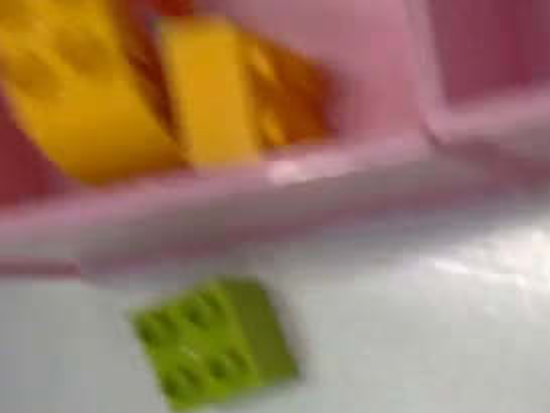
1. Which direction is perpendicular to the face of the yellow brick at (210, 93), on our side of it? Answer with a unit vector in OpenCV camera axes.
[-0.52, -0.05, -0.85]
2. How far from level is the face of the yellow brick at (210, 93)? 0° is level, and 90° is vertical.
1 degree
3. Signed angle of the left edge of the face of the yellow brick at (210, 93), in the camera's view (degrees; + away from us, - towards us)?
34
